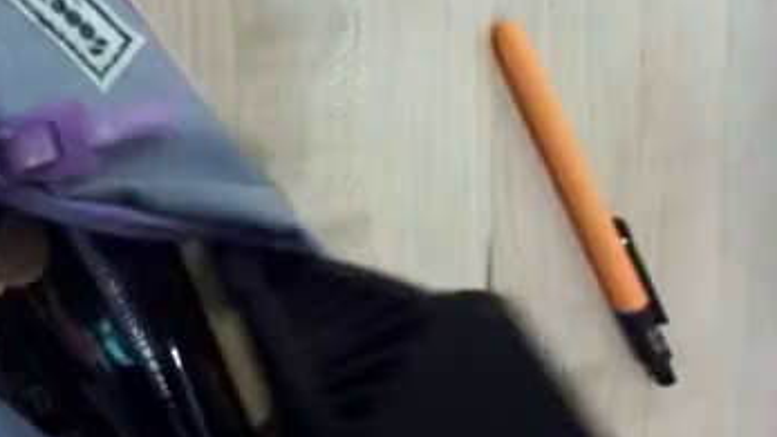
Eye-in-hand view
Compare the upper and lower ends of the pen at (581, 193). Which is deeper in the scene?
lower
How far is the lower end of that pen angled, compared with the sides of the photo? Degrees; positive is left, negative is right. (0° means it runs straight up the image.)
-26
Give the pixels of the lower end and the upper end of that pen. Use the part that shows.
(675, 383) and (496, 22)
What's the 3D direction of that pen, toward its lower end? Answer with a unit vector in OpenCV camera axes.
[0.42, 0.85, 0.32]
